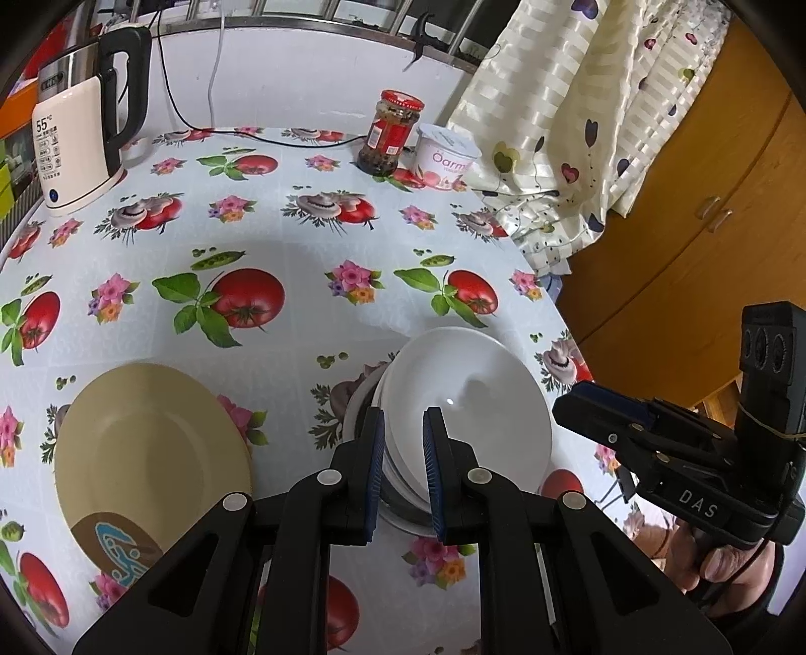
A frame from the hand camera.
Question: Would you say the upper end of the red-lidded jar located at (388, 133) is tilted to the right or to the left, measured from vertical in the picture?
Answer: right

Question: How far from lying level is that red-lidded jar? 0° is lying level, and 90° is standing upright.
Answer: 89 degrees

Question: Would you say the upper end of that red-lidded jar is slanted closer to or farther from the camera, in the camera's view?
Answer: closer

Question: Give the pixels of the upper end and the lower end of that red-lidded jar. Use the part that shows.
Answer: (404, 93) and (373, 175)

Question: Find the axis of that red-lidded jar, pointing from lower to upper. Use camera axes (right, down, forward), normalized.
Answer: [0.34, -0.54, -0.77]

